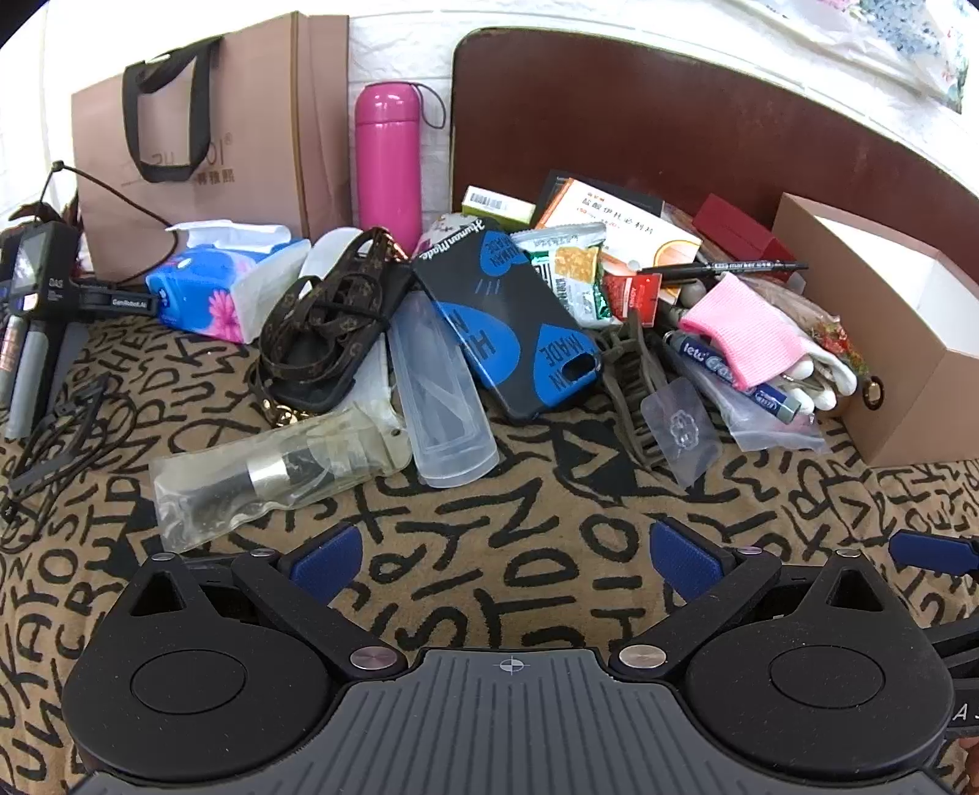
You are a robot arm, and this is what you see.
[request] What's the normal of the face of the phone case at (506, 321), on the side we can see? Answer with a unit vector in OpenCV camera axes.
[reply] (-0.12, -0.23, -0.97)
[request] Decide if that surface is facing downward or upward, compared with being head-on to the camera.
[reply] upward
